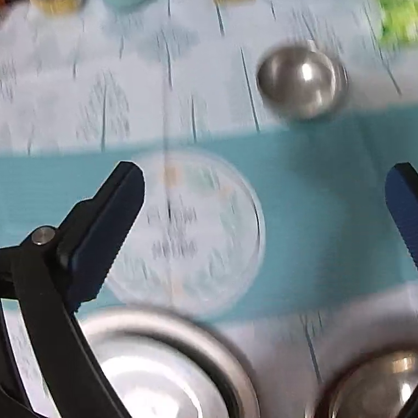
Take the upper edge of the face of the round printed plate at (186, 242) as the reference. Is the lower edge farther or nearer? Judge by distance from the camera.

nearer

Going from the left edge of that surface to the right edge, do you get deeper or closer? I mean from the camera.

closer

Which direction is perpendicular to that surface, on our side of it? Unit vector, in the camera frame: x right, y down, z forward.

(-0.14, -0.28, -0.95)

